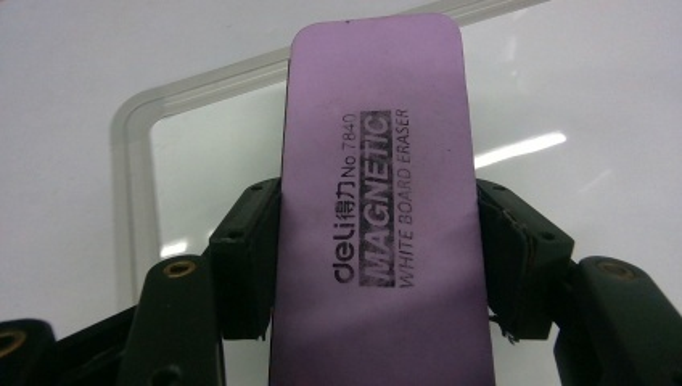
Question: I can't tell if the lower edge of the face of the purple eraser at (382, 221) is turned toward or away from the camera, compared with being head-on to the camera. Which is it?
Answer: Toward the camera

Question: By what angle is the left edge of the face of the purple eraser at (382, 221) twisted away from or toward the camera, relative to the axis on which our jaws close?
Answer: 7 degrees away from the camera

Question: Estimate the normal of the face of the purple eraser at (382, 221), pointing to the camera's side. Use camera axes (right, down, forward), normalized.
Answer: [-0.12, -0.23, -0.97]

